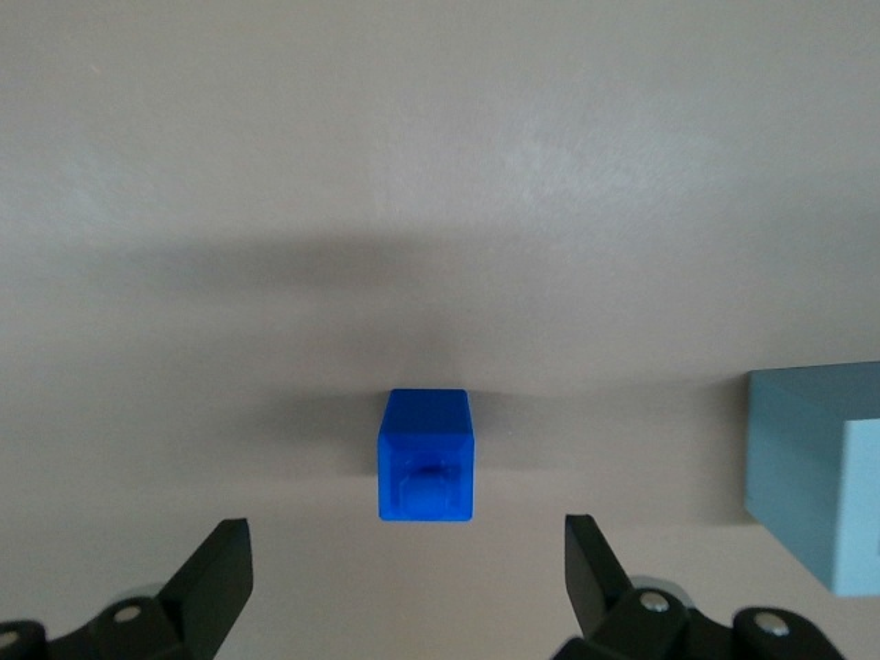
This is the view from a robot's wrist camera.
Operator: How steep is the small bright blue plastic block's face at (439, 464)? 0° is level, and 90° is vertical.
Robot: 9 degrees
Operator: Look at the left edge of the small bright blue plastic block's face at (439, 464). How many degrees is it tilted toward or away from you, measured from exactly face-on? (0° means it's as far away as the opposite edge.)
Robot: toward me by 1 degree
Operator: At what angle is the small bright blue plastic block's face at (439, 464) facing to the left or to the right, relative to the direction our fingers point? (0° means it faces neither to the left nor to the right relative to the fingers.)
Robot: to the right by 2 degrees
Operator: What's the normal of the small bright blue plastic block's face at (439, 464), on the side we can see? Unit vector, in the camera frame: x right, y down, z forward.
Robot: [0.02, 0.07, -1.00]
